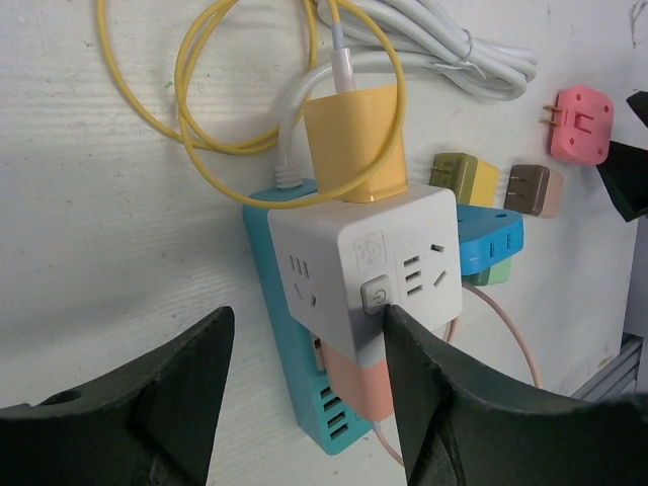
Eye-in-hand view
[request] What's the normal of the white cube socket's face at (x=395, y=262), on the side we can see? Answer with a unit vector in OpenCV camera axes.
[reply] (0.52, 0.21, -0.83)
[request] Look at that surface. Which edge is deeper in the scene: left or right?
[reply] The right edge.
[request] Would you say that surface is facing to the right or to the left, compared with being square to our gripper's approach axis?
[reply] To the right.
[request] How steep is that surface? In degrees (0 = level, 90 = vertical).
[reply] 3°.
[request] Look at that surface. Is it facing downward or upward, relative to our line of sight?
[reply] Downward.
